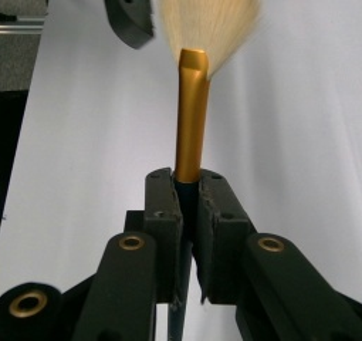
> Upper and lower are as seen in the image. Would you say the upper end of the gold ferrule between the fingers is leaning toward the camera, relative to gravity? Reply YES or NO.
NO
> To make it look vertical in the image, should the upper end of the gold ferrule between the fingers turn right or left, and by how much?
Turn it 4 degrees left
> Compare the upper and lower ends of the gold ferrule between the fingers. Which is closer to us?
Upper
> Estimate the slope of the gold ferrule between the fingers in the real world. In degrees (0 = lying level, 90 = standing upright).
53 degrees
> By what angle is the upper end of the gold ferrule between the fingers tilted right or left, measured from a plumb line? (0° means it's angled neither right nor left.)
7 degrees left
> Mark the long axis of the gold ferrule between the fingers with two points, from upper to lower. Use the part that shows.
(196, 49) and (187, 182)
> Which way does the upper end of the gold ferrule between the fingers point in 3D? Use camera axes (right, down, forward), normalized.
x=0.04, y=-0.88, z=-0.48
